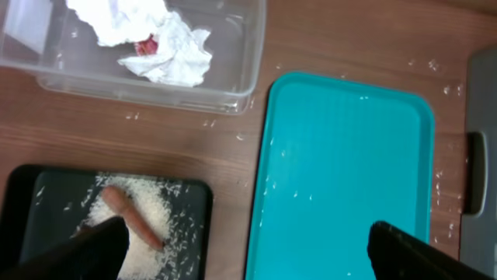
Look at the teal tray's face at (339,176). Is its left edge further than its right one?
No.
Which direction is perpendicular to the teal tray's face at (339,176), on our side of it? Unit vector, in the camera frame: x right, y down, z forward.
[0.14, -0.11, -0.98]
